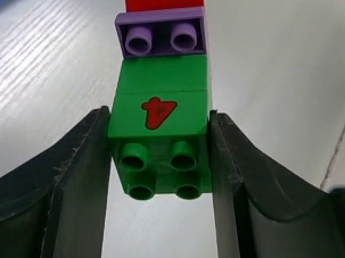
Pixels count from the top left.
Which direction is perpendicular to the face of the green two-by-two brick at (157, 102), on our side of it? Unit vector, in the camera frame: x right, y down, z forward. x=-0.10, y=-0.66, z=-0.74
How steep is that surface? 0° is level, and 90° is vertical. 48 degrees
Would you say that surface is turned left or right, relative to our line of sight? left
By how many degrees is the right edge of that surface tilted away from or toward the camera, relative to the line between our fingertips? 5 degrees toward the camera
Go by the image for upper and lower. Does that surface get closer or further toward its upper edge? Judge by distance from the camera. further
